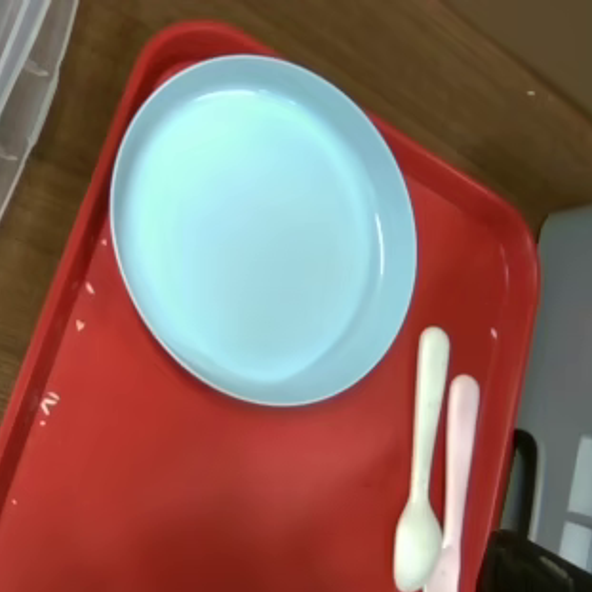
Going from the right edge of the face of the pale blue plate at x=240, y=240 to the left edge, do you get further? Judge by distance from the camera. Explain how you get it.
Normal (right, down, forward): x=0.55, y=-0.14, z=-0.82
Result: No

